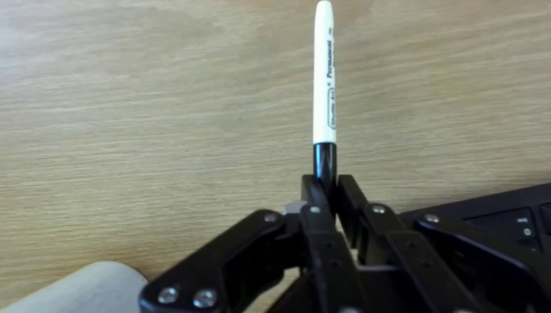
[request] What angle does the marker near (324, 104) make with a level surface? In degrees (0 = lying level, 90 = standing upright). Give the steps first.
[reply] Ends: upper (322, 0); lower (326, 198)
Axis, lower to upper (right, down, forward): x=0.00, y=-0.99, z=0.16
Up: x=-0.12, y=0.15, z=-0.98
Result: 17°
